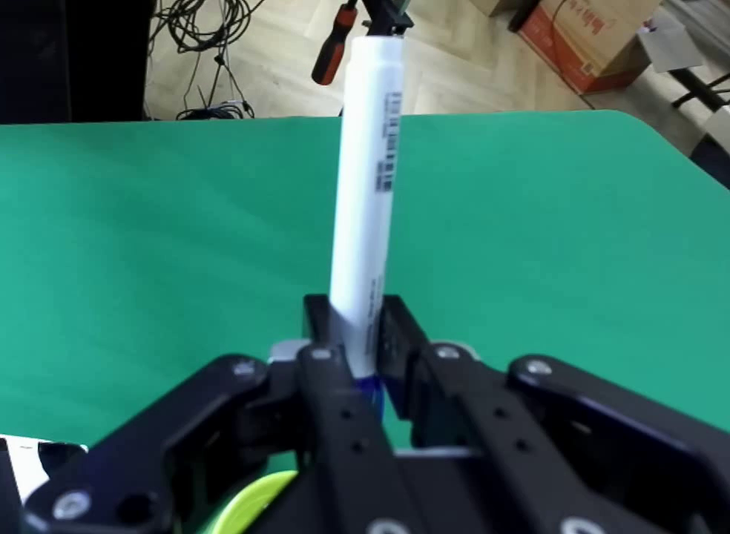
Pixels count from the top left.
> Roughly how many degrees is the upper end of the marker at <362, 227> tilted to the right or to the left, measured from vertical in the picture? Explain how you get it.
Ends: upper <376, 36>; lower <349, 407>
Result: 4° to the right
